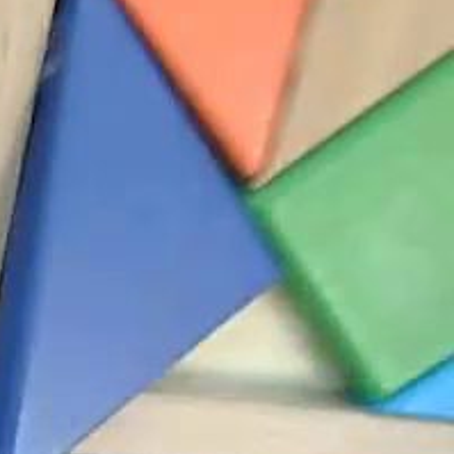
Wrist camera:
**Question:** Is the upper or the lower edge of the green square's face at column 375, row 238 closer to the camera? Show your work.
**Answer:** Normal (right, down, forward): (0.40, 0.20, -0.90)
Result: Upper

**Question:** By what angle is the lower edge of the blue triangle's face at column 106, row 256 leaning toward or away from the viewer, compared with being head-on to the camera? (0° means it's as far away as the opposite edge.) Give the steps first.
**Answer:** Normal (right, down, forward): (0.57, 0.03, -0.82)
Result: 3 degrees away

